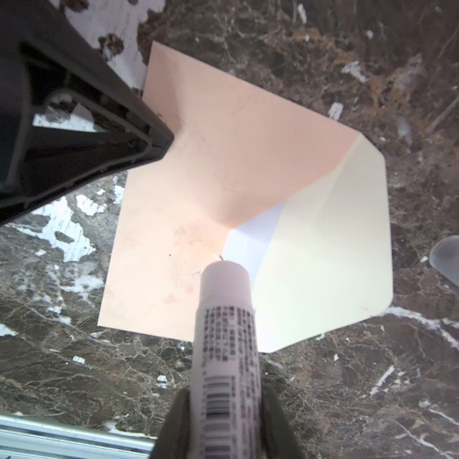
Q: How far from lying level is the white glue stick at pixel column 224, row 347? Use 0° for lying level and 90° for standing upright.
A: 73 deg
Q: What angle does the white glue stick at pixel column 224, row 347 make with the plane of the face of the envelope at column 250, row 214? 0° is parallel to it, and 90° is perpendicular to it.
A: 73 deg
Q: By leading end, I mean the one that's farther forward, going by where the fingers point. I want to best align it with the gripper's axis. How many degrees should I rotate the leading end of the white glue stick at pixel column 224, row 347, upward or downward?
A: turn it 16 deg downward
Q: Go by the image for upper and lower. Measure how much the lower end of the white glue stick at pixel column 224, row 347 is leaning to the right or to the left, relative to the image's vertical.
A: 1 deg to the right
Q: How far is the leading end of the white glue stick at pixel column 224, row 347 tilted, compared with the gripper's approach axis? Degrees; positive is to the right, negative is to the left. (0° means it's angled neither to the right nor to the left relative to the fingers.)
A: 0
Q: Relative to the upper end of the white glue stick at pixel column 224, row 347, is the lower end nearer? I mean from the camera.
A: yes
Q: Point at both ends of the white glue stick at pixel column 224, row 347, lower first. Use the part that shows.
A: column 227, row 458 and column 222, row 261
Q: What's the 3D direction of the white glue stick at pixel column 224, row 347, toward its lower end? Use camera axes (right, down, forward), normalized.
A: (0.04, 0.69, -0.72)
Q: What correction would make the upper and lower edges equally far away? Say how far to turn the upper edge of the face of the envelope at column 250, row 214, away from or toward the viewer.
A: turn it 25 deg away from the viewer
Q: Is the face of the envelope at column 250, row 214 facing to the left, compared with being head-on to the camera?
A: no
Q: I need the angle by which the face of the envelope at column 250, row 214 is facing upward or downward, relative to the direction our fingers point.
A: 0 deg
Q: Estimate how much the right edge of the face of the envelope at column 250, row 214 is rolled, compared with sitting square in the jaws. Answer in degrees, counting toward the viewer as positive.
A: -5
